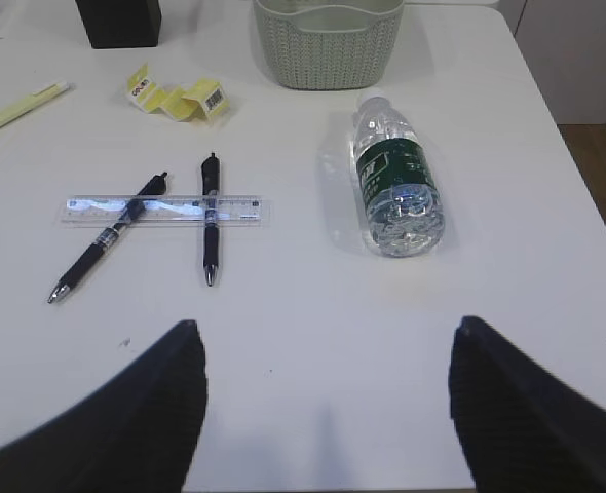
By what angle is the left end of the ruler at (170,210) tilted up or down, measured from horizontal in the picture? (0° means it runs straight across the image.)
0 deg

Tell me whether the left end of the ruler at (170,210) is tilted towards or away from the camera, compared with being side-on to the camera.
away from the camera

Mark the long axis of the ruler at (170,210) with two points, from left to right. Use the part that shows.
(59,210) and (268,210)

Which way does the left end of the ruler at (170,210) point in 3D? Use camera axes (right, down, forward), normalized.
x=-1.00, y=0.00, z=0.08

